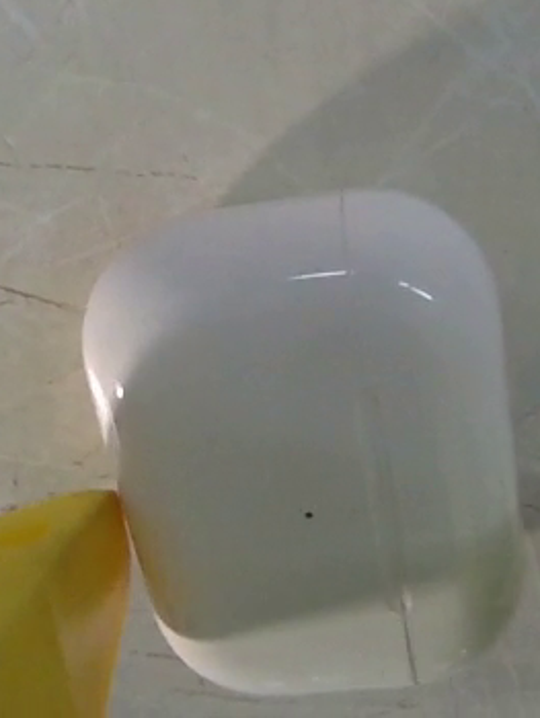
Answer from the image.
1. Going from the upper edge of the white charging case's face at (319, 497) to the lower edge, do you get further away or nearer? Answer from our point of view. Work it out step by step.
Normal (right, down, forward): x=-0.02, y=0.40, z=-0.92
Result: further away
